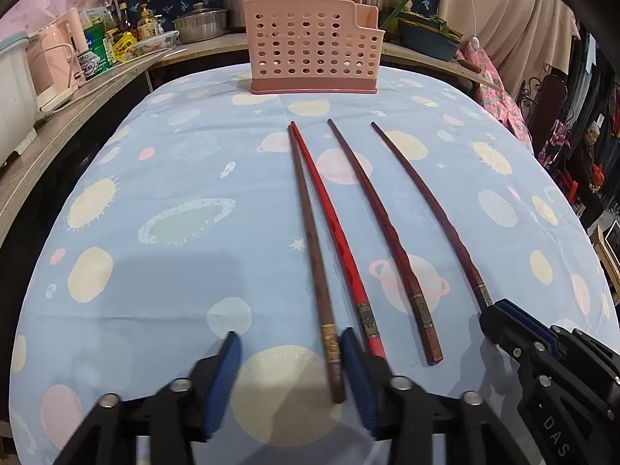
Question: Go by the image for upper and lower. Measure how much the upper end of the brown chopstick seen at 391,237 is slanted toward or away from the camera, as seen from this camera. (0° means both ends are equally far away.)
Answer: Away by 41 degrees.

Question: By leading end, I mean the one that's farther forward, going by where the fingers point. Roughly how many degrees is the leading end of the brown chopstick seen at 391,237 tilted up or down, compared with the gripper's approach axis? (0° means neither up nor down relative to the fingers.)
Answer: Up by 44 degrees.

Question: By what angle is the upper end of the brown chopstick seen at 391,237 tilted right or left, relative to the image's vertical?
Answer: Left by 24 degrees.

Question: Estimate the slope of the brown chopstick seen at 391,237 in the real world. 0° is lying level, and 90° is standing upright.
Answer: 0 degrees.

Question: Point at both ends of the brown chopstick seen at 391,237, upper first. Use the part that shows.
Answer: 328,119 and 436,363

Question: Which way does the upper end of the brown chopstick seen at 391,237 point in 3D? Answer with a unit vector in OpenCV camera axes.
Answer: (-0.19, -0.77, 0.61)

